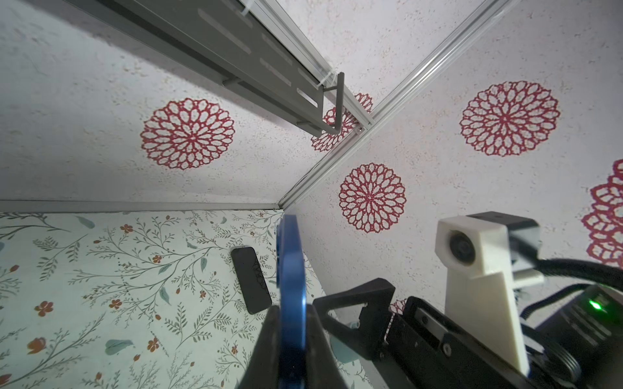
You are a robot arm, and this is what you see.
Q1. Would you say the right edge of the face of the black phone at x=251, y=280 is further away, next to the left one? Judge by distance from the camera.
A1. Yes

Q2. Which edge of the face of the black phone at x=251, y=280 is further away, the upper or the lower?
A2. Upper

